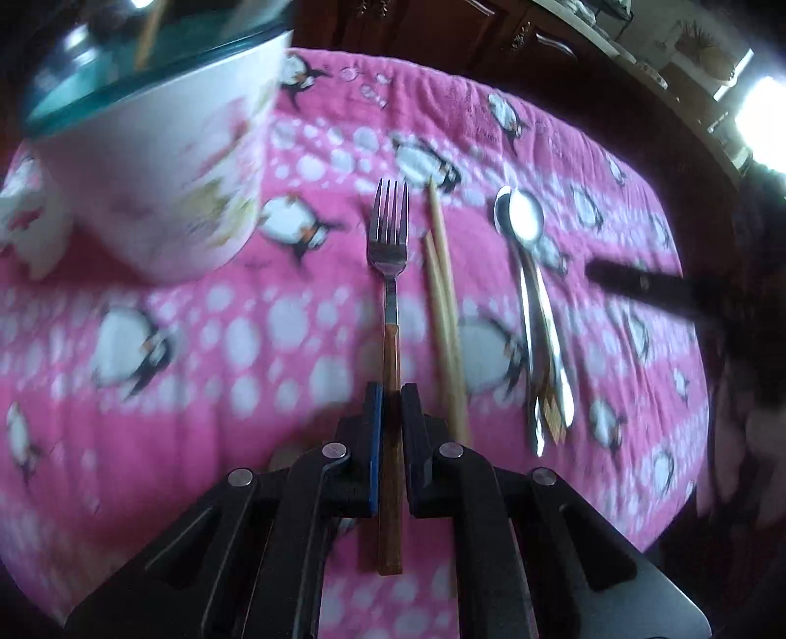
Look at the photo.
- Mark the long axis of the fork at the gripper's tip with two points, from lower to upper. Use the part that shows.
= (393, 574) and (388, 179)
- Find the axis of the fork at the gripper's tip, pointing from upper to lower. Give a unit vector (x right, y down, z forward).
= (0.02, 0.88, -0.47)
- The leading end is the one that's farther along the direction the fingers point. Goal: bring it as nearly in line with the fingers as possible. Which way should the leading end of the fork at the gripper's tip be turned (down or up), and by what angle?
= Turn it down by 47 degrees
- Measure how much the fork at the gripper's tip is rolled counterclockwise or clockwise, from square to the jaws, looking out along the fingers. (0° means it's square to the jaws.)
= Counterclockwise by 1 degree
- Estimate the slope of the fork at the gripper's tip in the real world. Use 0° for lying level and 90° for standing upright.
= 4 degrees
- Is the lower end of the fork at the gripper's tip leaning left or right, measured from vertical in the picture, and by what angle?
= Right by 1 degree
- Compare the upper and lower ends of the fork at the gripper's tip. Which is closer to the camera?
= The lower end
